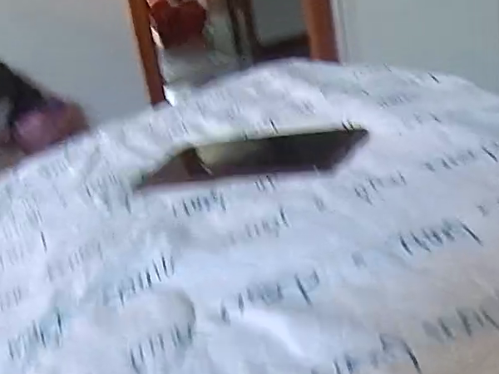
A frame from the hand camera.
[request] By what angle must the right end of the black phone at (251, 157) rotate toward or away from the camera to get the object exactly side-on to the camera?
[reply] turn it 29 degrees away from the camera
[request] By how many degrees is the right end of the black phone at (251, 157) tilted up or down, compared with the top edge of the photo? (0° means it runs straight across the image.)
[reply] 7 degrees up
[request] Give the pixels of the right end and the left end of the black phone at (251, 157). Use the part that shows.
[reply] (368, 146) and (134, 176)
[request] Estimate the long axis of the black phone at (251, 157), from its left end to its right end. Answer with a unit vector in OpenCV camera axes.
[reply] [0.88, -0.07, -0.47]
